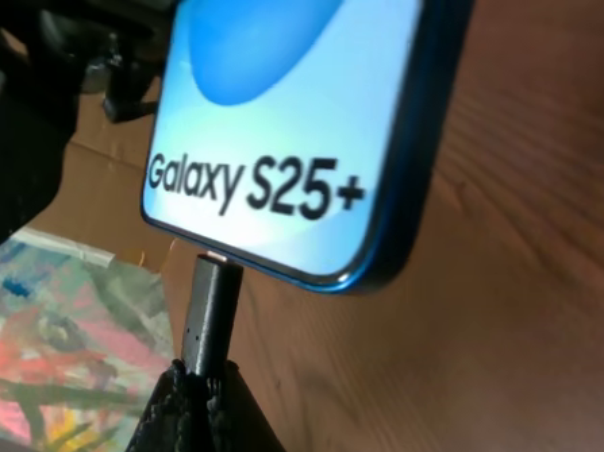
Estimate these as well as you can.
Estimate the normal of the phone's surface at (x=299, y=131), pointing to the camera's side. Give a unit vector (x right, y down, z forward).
[-0.62, -0.14, -0.77]
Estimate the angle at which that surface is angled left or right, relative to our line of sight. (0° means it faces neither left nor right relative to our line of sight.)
41 deg left
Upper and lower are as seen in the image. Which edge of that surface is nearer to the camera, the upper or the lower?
Lower
